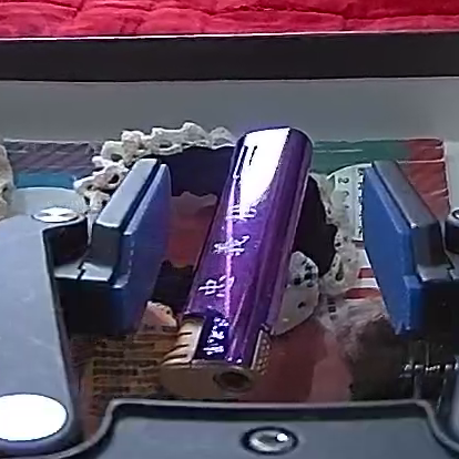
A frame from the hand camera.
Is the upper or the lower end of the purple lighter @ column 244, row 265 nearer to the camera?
Lower

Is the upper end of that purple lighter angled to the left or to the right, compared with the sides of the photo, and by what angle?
Right by 15°

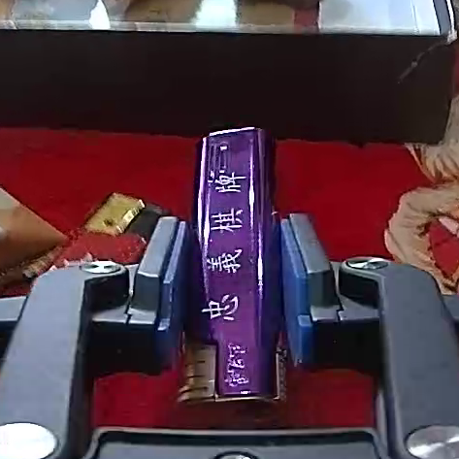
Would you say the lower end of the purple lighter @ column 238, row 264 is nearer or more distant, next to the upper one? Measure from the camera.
Nearer

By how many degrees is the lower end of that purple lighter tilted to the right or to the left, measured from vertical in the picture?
Right by 1°

